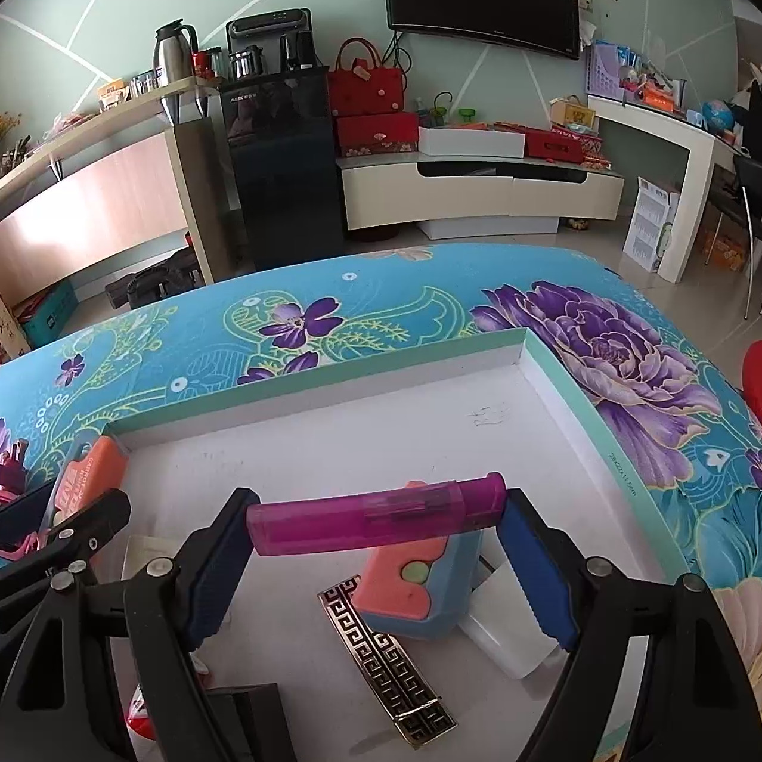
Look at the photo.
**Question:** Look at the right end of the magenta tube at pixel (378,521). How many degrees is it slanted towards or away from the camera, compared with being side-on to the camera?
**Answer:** Away from the camera by 4 degrees

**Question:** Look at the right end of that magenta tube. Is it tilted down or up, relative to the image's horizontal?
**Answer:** Up

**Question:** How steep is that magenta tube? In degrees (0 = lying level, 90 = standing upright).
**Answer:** 3 degrees

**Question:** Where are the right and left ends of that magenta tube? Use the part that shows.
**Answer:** (507,497) and (248,534)

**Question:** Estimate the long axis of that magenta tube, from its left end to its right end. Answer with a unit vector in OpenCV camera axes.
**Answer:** [0.99, -0.12, 0.11]

